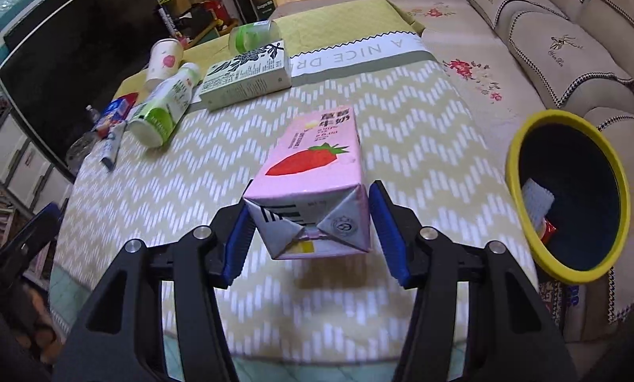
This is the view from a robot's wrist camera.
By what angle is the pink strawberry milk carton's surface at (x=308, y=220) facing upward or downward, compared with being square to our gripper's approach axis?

down by 2°

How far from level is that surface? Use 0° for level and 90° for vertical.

59°

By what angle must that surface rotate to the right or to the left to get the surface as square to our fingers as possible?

turn it right by 7°

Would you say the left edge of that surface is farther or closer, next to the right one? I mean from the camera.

farther

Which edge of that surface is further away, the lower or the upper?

lower

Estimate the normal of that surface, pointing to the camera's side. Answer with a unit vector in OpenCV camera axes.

(-0.12, 0.52, -0.84)

